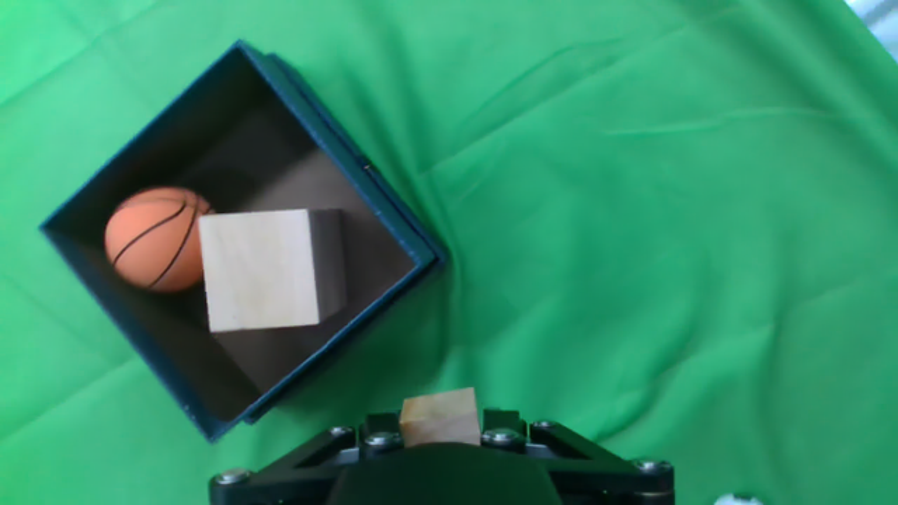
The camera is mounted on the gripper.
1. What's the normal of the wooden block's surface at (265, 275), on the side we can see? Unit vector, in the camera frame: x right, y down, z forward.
x=-0.08, y=0.07, z=-0.99
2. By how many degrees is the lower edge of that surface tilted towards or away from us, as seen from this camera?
6° away from us
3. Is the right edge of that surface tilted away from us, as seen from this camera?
no
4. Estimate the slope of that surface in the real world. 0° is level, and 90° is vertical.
1°
